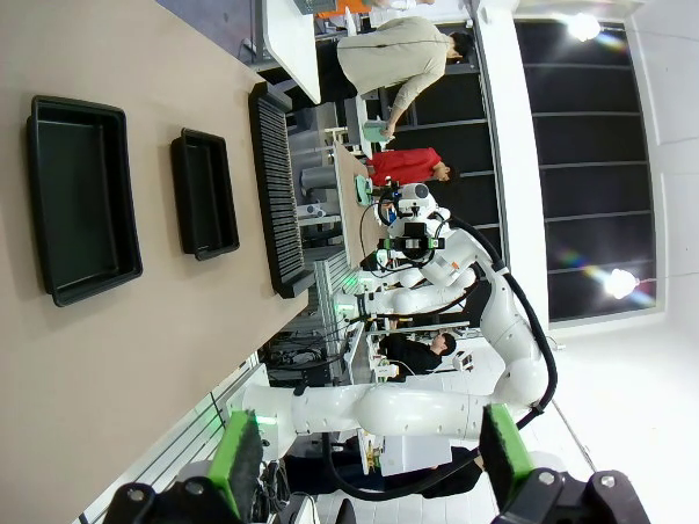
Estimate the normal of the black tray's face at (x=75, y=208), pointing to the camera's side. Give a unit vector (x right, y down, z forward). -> [0.98, -0.09, -0.18]
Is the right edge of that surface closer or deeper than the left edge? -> deeper
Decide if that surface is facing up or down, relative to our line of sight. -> up
